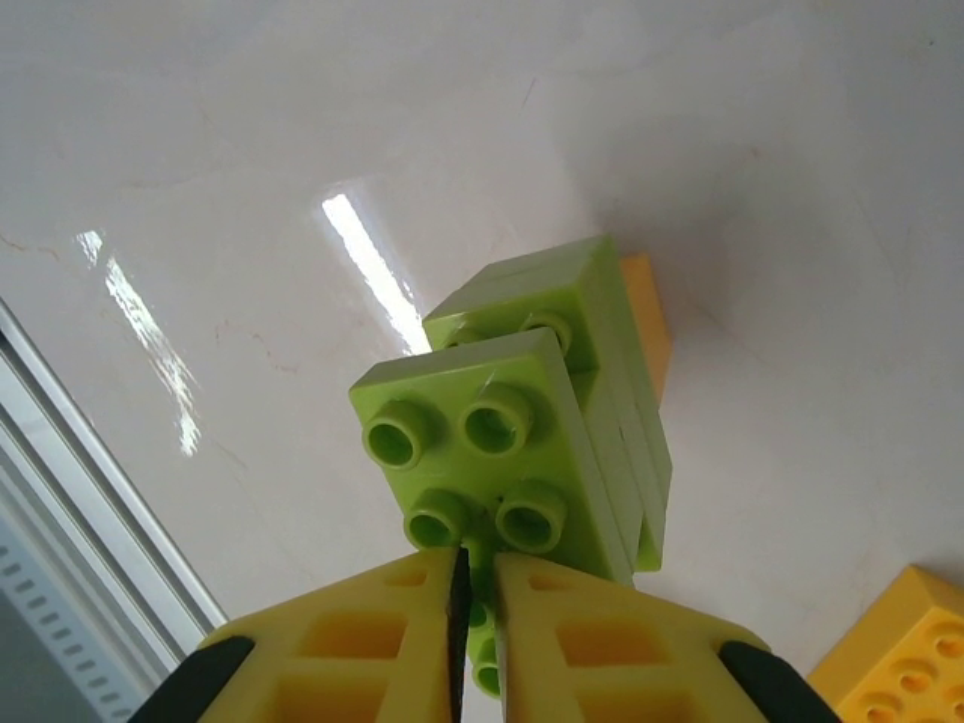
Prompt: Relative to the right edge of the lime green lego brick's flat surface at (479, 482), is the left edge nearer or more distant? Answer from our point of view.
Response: More distant.

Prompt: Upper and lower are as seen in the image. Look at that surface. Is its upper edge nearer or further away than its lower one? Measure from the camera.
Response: Nearer.

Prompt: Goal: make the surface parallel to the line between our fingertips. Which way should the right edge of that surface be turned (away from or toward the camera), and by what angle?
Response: Turn it away from the camera by 13°.

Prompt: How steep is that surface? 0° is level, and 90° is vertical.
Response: 4°.

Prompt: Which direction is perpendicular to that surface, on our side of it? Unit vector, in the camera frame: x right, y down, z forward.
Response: [-0.24, 0.37, -0.90]

